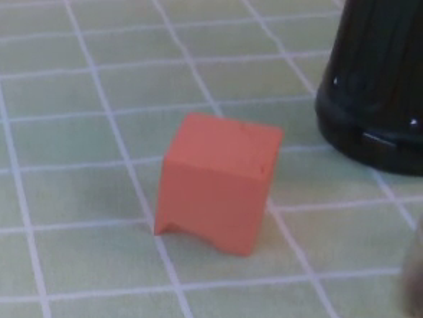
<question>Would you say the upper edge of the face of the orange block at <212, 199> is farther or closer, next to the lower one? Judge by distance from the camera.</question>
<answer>closer</answer>
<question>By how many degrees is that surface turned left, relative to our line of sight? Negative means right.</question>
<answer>15</answer>
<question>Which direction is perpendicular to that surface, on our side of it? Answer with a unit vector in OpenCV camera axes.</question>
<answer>x=-0.21, y=0.51, z=-0.83</answer>
